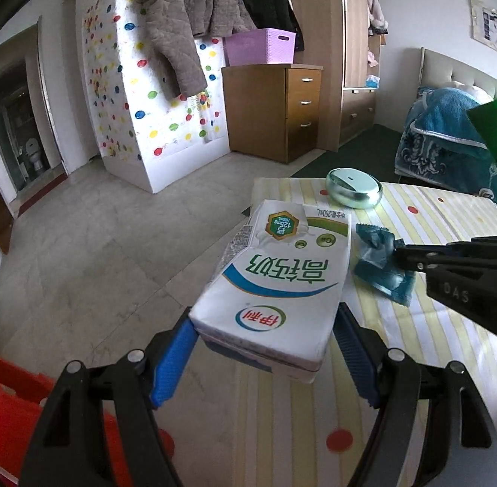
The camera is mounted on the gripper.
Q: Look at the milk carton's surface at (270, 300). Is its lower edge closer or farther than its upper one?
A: Closer
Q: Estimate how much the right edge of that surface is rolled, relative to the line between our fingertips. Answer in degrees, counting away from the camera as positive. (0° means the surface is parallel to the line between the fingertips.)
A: -3
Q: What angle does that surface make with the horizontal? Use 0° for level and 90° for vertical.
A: 10 degrees
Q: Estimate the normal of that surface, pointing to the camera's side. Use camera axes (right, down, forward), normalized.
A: [-0.08, -0.83, -0.55]
